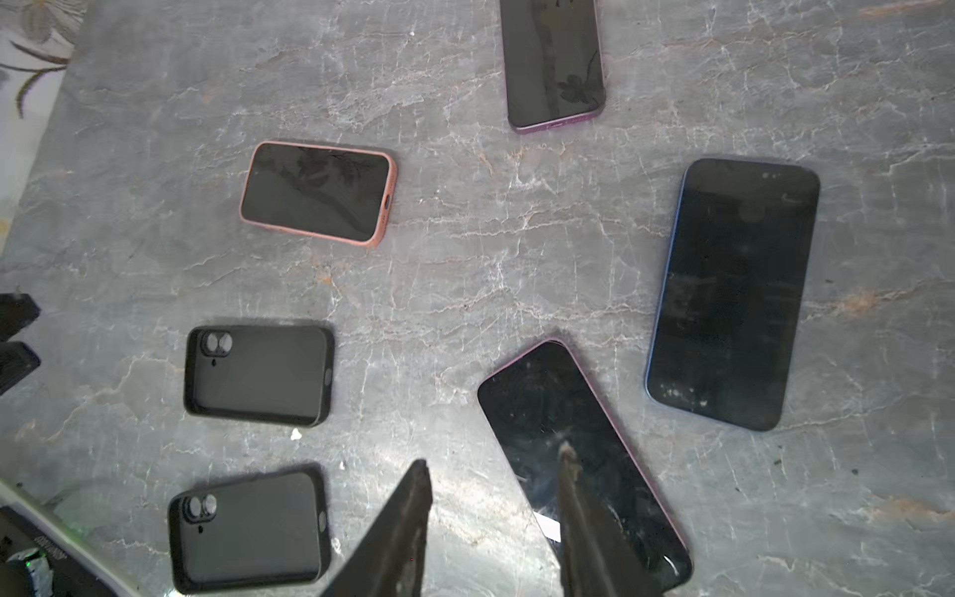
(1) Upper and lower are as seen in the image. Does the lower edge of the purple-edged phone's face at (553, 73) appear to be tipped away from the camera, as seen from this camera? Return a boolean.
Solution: False
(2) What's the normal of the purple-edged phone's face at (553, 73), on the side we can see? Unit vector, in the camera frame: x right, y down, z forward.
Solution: [-0.32, -0.09, -0.94]
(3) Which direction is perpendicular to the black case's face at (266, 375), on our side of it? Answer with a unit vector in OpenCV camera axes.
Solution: [-0.30, -0.09, -0.95]
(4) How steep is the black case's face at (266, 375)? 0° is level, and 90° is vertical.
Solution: 1 deg
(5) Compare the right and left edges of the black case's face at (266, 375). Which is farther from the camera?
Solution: The left edge
